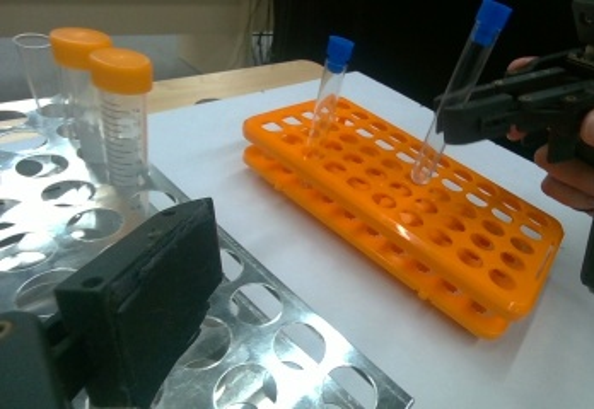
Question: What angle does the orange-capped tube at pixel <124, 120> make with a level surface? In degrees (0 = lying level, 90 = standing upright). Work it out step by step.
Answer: Ends: upper <119, 48>; lower <128, 188>
Axis, lower to upper (right, down, forward): (0.23, -0.71, -0.67)
Up: (0.14, -0.76, -0.64)
Result: 84°

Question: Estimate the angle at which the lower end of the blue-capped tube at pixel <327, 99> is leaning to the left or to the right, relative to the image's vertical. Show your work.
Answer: Ends: lower <311, 157>; upper <343, 38>
Result: 15° left

